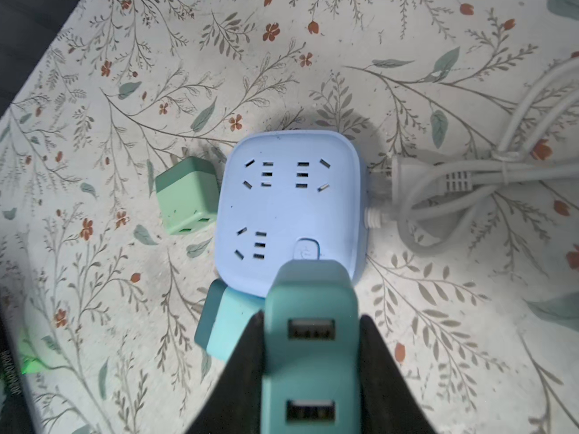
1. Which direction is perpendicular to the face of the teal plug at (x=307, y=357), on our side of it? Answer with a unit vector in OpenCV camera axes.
[-0.09, 0.02, -1.00]
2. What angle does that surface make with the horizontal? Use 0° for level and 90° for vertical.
21 degrees
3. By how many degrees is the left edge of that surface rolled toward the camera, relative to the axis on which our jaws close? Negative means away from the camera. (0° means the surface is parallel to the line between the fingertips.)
-1
